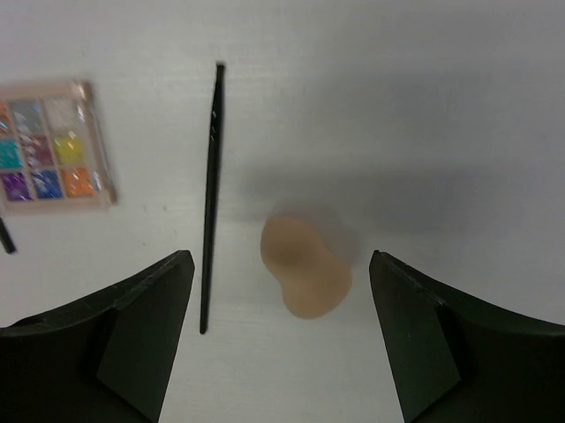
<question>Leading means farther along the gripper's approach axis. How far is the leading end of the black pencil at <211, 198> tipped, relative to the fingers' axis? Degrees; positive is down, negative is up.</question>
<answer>-60</answer>
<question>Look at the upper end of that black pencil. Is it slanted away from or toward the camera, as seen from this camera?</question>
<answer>Toward the camera</answer>
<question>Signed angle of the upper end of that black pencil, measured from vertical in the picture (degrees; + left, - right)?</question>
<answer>-4</answer>
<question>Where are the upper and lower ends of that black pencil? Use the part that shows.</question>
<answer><220, 61> and <203, 333></answer>
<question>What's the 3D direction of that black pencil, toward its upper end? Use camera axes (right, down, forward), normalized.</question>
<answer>(0.13, -0.94, -0.32)</answer>
